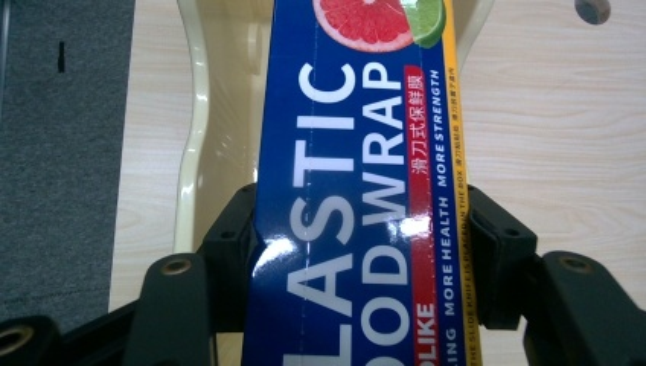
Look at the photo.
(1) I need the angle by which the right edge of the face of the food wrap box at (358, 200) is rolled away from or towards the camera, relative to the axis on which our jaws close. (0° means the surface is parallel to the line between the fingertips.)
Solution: away by 2 degrees
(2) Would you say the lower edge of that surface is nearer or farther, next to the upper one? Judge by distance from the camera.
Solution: nearer
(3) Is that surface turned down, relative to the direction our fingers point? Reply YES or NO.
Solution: NO
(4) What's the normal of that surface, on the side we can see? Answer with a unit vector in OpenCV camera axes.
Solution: (0.03, -0.27, -0.96)
